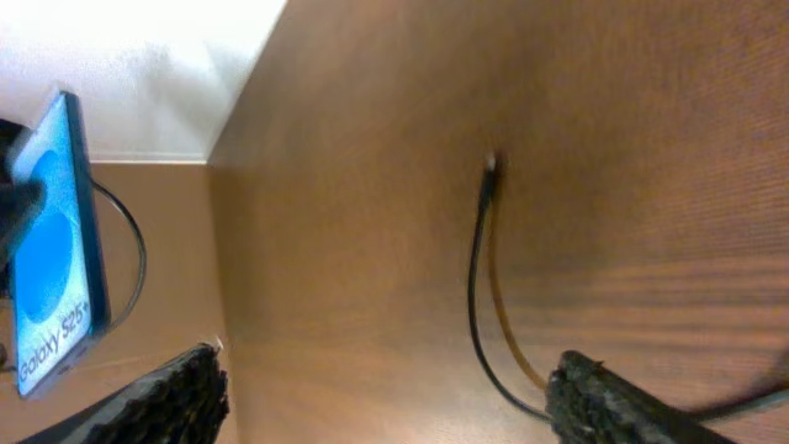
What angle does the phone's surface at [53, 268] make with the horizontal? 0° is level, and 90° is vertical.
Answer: 27 degrees
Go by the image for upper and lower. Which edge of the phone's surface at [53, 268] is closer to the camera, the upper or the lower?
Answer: lower
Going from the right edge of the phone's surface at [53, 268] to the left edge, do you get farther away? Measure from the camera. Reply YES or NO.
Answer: YES
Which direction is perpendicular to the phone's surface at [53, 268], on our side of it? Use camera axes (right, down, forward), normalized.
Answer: [-0.49, -0.17, -0.85]
